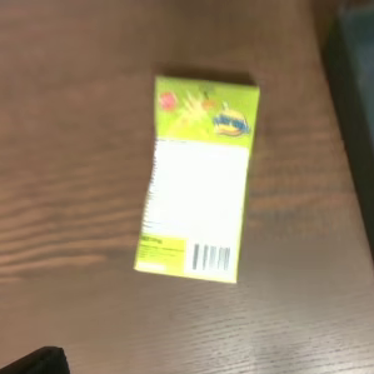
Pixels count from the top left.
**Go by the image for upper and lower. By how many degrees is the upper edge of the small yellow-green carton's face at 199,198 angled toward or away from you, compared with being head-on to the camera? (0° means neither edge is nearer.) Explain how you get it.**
Normal (right, down, forward): x=-0.13, y=-0.05, z=-0.99
Result: 1 degree away

